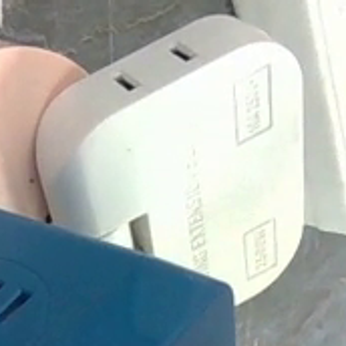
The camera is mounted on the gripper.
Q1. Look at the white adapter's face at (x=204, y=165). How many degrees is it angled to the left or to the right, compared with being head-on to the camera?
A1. right by 41°

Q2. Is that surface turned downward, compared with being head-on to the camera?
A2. yes

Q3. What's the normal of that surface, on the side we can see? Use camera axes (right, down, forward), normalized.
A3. x=0.61, y=0.29, z=-0.74

